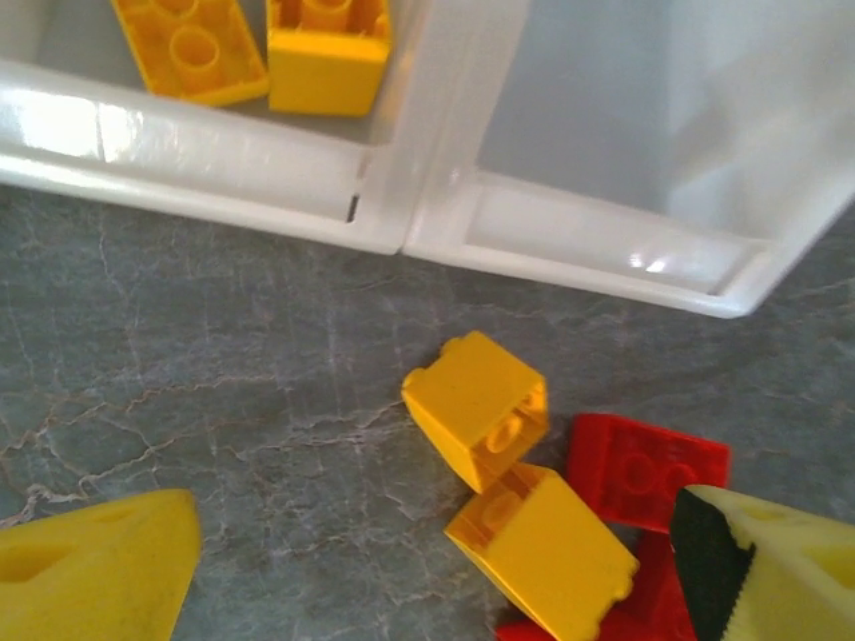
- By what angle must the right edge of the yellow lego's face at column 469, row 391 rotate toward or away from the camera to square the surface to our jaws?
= turn it away from the camera by 10°
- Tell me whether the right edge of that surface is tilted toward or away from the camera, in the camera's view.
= toward
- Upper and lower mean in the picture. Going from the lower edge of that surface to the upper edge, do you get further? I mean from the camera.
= yes
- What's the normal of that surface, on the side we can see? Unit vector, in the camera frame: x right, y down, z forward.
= x=-0.20, y=-0.65, z=-0.73
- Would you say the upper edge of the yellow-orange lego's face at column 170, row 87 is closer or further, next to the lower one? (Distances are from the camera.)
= further
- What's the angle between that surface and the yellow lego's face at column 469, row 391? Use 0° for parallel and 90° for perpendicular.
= 43°
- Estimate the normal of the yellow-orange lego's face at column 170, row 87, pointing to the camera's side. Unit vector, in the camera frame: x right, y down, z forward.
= x=0.28, y=-0.14, z=-0.95
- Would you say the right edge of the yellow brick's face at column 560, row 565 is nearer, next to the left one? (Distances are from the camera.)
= no
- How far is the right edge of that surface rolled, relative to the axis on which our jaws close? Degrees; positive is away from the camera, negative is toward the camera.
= 17
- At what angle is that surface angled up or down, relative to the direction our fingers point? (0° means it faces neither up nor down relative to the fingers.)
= up by 35°
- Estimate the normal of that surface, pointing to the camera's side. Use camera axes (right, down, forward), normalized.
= x=0.28, y=-0.15, z=-0.95
